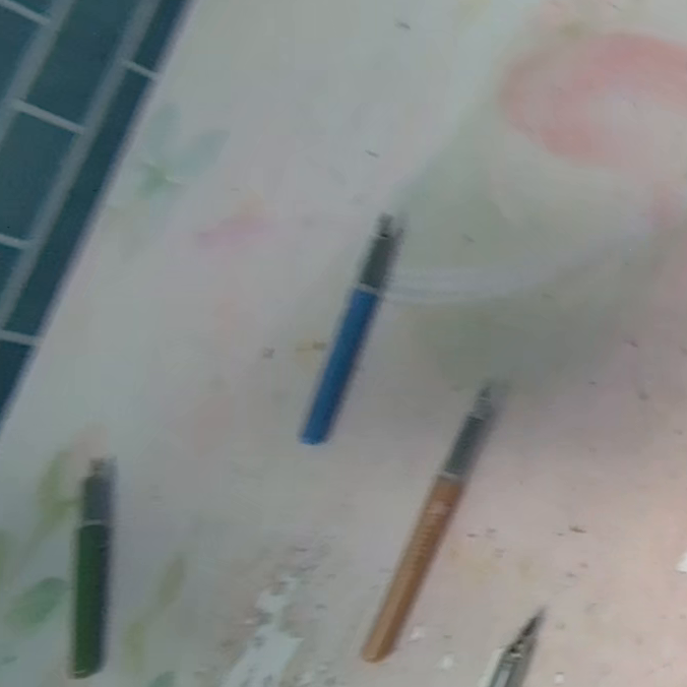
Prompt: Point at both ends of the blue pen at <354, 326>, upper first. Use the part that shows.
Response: <395, 216> and <310, 444>

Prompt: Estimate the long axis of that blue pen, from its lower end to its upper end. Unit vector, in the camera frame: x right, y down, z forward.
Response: [0.29, -0.95, 0.11]

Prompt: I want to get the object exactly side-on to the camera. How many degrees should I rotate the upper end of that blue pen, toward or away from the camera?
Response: Turn it toward the camera by 8°.

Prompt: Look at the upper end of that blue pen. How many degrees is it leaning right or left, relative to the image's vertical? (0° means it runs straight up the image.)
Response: Right by 20°.

